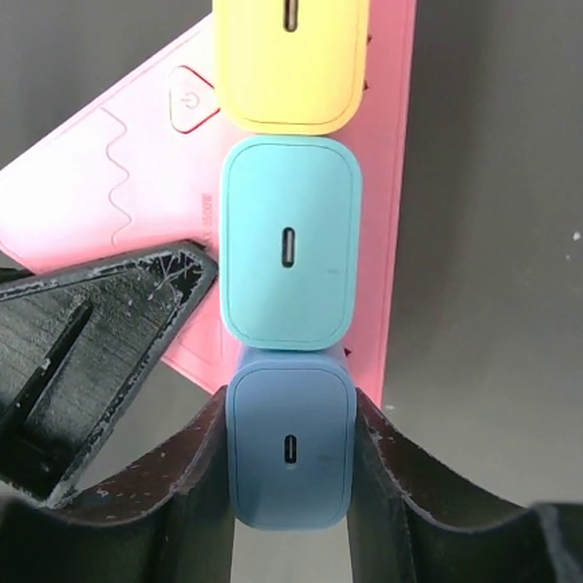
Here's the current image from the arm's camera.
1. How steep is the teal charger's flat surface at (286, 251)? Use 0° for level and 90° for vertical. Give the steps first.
Normal (right, down, forward): [-0.05, 0.23, -0.97]
Up: [-0.50, 0.23, -0.84]
Result: 27°
